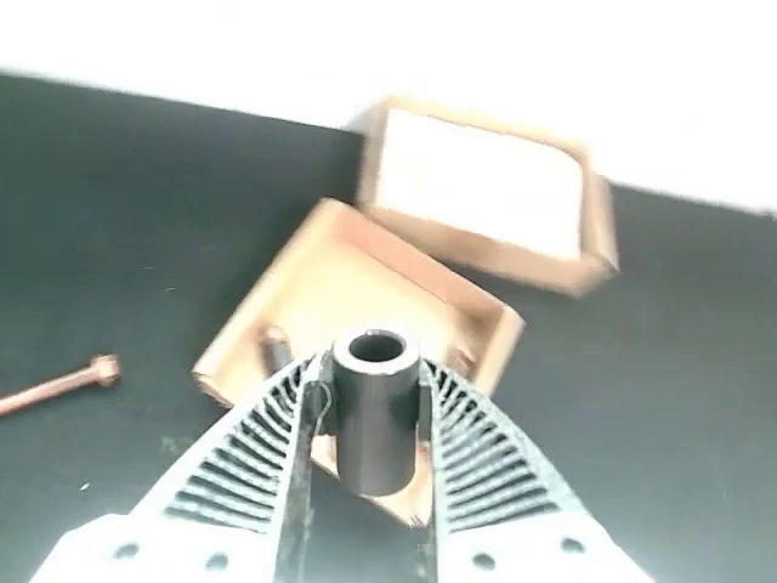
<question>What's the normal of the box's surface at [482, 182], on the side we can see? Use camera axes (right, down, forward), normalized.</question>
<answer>[0.23, -0.41, -0.88]</answer>
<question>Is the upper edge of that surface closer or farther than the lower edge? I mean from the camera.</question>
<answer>Farther</answer>
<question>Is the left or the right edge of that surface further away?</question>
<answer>The right edge</answer>
